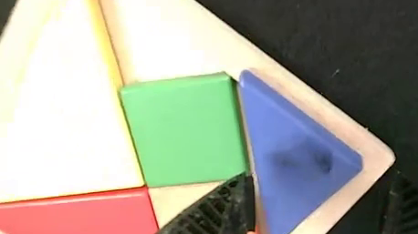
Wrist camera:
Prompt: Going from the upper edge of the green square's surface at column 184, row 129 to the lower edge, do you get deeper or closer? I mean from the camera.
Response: deeper

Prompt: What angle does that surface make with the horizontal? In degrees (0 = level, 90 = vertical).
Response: 2°

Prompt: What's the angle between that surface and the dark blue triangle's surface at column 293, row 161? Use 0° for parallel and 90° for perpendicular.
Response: 4°

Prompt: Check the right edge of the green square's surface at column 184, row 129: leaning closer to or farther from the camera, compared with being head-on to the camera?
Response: closer

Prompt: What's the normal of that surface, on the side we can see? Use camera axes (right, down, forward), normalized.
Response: x=-0.21, y=0.36, z=-0.91

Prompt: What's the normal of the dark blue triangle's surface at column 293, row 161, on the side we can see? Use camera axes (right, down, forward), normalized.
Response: x=-0.26, y=0.38, z=-0.89

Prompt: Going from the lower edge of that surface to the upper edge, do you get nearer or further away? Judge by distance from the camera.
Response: nearer

